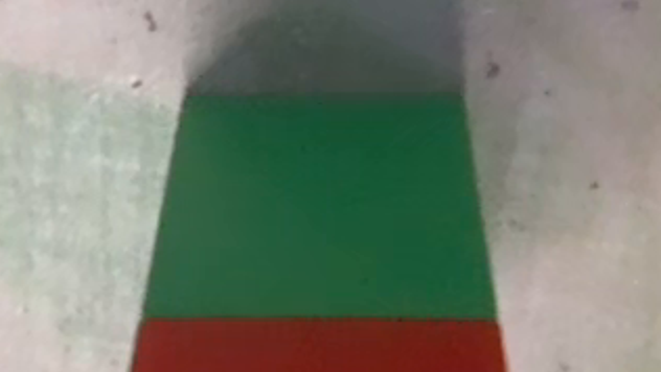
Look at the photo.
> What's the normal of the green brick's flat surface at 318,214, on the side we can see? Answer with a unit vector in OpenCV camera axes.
(0.03, -0.83, -0.56)
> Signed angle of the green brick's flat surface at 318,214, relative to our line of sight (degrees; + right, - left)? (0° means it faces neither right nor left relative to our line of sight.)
2
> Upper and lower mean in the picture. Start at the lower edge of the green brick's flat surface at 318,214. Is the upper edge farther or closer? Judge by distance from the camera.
Farther.
